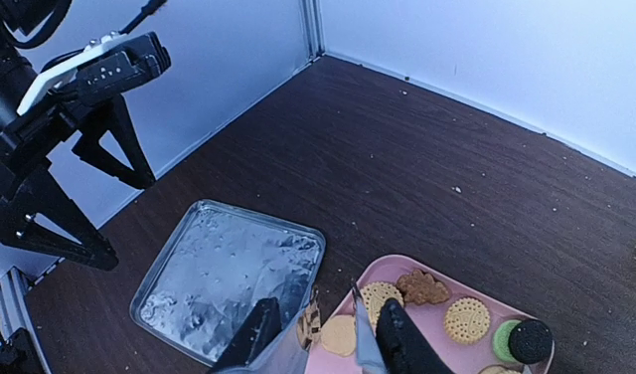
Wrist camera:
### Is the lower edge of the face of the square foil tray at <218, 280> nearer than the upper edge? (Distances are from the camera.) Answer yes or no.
Yes.

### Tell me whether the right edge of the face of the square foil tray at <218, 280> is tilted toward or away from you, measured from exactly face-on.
Toward.

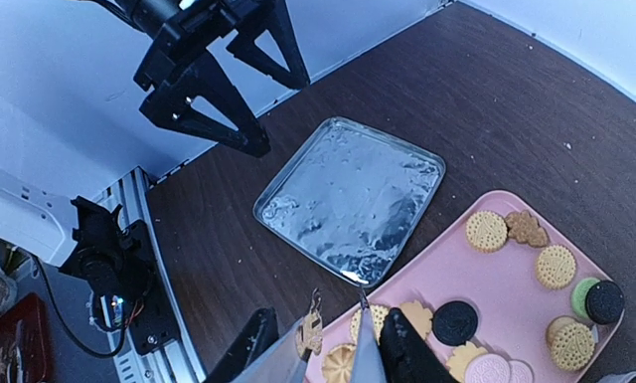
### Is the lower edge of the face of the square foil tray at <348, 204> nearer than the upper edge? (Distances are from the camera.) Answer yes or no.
Yes.

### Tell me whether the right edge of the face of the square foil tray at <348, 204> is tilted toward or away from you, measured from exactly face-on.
Toward.

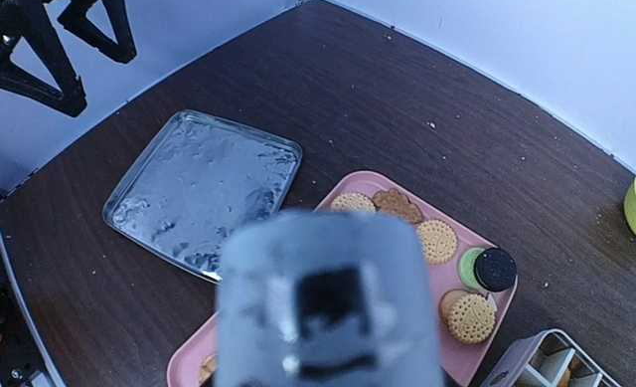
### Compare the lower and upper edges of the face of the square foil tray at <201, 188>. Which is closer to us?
Lower.

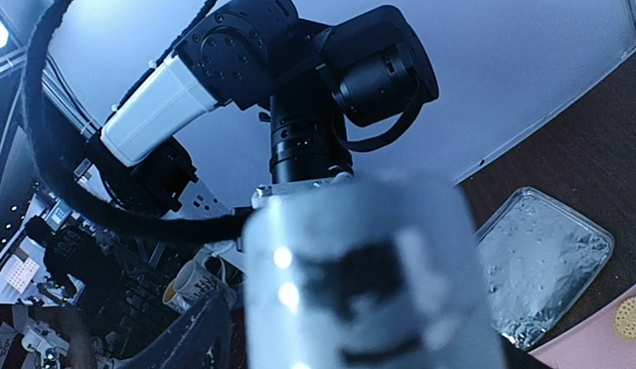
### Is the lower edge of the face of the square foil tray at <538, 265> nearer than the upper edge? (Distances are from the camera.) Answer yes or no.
Yes.

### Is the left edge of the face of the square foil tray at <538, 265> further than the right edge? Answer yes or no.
Yes.

